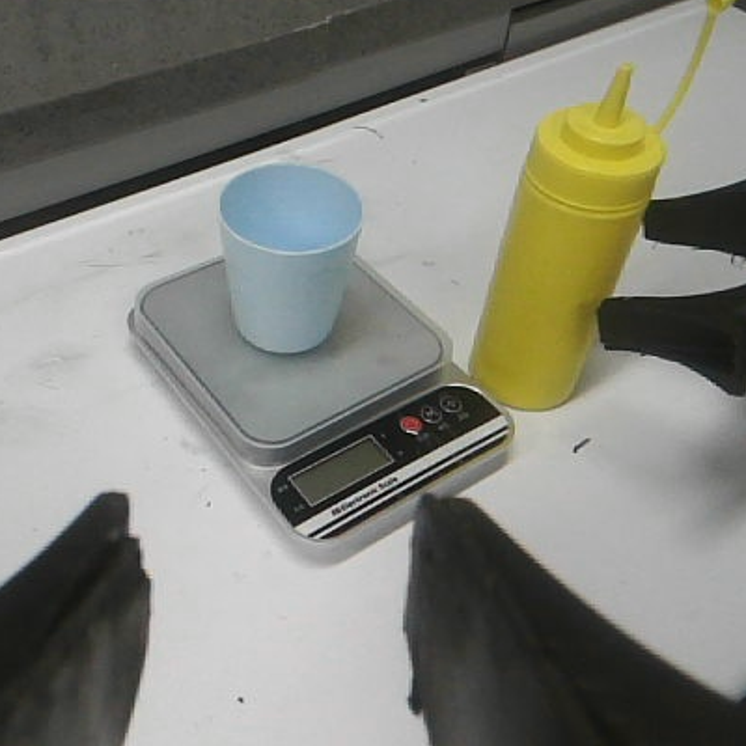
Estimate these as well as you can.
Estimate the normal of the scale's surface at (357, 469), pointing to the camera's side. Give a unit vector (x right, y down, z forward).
[0.19, -0.63, -0.75]
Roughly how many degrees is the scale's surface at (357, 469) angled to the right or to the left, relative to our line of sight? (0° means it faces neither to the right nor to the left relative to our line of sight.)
12 degrees right
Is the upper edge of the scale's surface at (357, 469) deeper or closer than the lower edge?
Deeper
